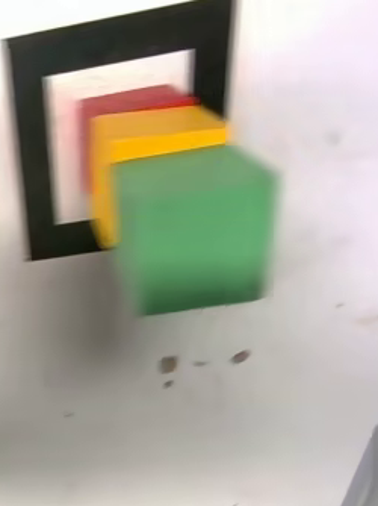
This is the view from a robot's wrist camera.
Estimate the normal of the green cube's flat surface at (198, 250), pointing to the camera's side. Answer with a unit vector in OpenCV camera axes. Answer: [0.30, 0.31, -0.90]
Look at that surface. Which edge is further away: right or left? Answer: Right.
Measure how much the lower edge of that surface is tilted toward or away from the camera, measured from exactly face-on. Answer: Away by 19°.
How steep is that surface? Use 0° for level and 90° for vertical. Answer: 6°.
